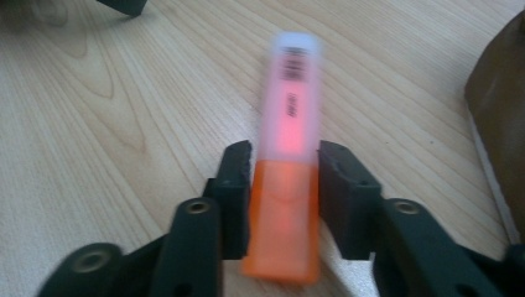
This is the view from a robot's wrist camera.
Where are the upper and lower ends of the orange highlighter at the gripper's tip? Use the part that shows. (300,32) and (277,280)
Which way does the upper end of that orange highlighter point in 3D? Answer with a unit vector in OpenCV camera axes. (0.13, -0.89, 0.44)
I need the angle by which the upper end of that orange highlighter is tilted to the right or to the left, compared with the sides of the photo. 5 degrees to the right
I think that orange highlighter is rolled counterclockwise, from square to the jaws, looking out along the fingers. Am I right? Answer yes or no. No
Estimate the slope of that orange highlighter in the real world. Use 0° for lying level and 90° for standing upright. 4 degrees
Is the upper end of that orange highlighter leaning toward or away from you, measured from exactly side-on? Away from me
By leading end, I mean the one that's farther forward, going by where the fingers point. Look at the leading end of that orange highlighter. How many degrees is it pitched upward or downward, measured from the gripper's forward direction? 46 degrees upward
